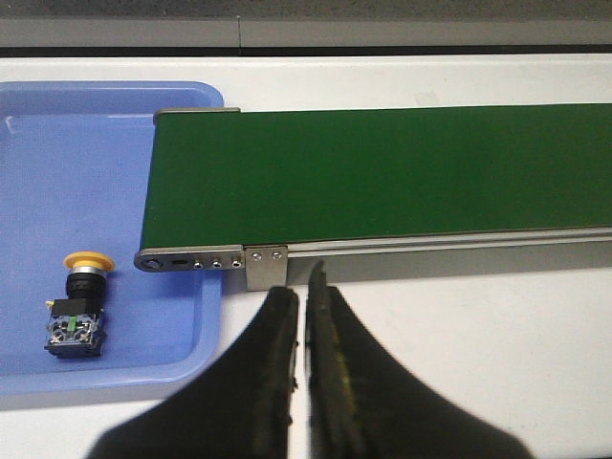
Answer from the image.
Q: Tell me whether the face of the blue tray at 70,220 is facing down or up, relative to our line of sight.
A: Up.
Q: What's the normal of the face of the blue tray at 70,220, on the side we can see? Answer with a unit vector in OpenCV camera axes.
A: x=0.05, y=-0.56, z=-0.83
